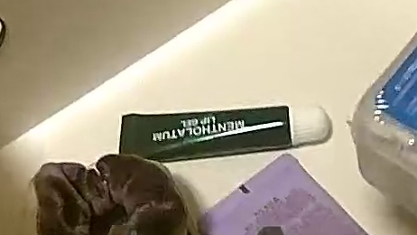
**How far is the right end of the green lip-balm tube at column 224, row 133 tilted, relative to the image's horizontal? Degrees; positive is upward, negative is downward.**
5

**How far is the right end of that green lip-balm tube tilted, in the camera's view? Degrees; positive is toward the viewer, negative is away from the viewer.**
4

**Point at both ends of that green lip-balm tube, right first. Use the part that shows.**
column 331, row 124 and column 117, row 141

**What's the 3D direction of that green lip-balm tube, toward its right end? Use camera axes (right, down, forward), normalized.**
[0.99, -0.08, -0.09]

